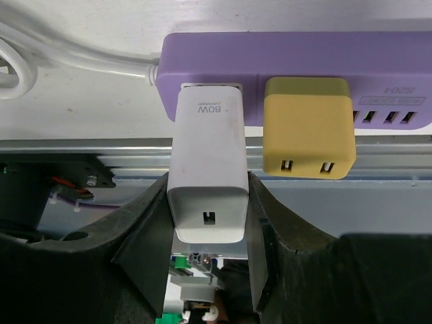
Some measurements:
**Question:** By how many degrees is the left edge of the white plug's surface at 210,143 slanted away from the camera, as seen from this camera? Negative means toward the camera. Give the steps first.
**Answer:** Normal (right, down, forward): [-0.05, -0.57, -0.82]
Result: 4

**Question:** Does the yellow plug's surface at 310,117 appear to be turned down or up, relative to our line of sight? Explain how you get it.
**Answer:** Normal (right, down, forward): [-0.11, -0.42, -0.90]
Result: up

